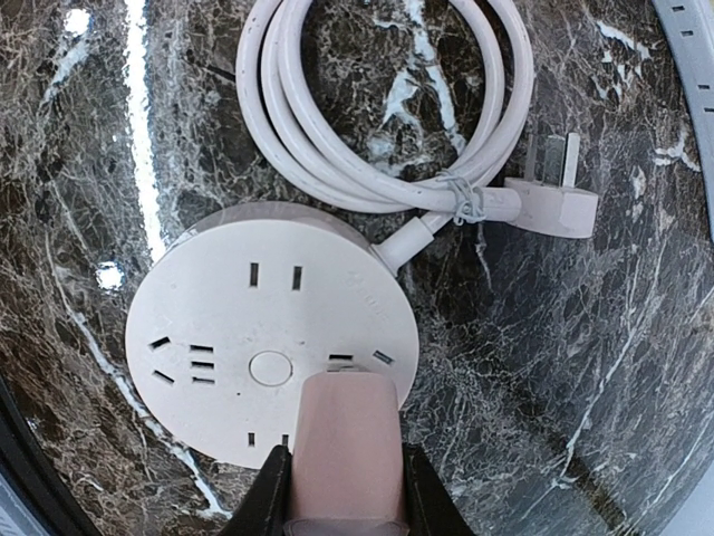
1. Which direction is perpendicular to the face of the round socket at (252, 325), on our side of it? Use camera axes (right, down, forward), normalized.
x=0.14, y=0.33, z=-0.93
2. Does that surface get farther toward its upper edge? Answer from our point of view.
No.
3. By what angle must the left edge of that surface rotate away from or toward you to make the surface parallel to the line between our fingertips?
Turn it away from me by 7 degrees.
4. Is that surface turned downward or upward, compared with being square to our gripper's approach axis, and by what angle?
Up by 6 degrees.
